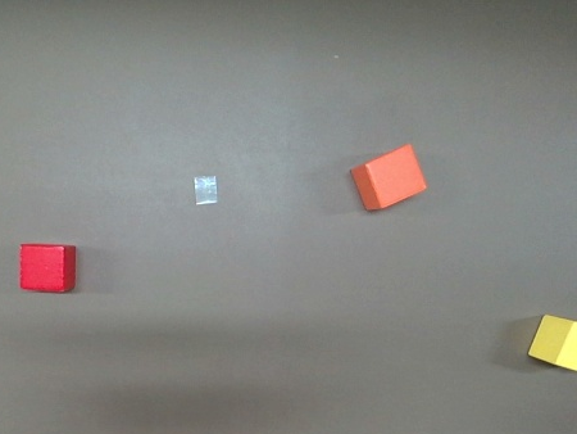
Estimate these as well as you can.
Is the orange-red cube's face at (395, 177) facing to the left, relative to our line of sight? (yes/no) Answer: No.
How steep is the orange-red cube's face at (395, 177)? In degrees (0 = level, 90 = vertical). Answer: 4°.
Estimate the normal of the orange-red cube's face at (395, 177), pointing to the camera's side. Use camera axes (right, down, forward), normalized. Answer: (0.15, 0.02, -0.99)
